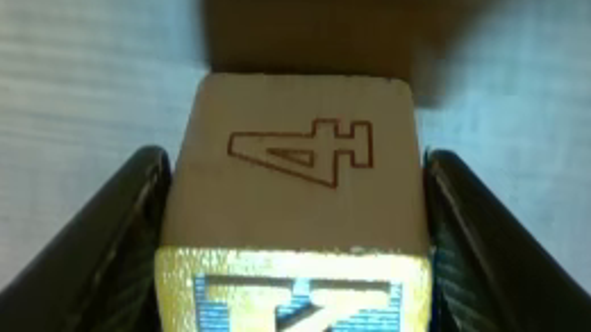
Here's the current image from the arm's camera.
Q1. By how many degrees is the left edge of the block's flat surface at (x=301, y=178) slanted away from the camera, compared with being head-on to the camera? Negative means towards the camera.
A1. 1

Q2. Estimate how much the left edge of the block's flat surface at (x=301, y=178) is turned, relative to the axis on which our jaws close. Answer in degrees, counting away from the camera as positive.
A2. 1

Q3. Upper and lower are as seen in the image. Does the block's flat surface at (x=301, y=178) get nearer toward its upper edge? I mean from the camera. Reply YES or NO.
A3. NO

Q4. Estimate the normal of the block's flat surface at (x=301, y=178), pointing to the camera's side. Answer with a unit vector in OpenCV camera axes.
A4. x=-0.01, y=-0.73, z=-0.68

